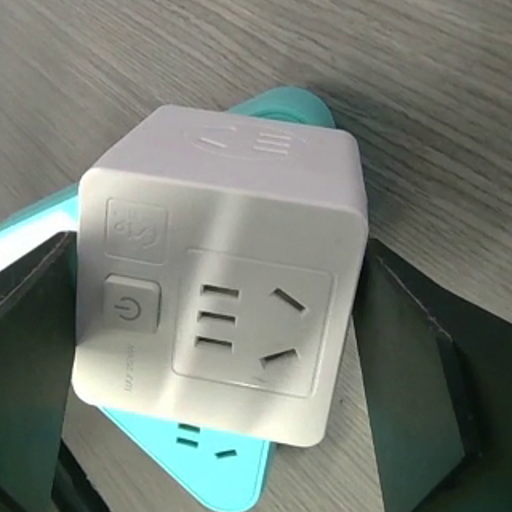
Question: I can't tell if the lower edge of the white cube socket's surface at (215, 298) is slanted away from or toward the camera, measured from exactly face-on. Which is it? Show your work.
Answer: Normal (right, down, forward): (-0.09, 0.41, -0.91)
Result: away

